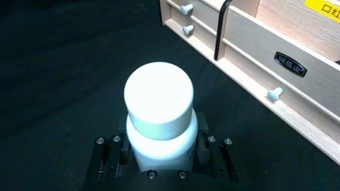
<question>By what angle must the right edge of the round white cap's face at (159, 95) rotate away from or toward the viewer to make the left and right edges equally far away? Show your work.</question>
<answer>Normal (right, down, forward): x=-0.07, y=-0.43, z=-0.90
Result: turn it away from the viewer by 7°</answer>
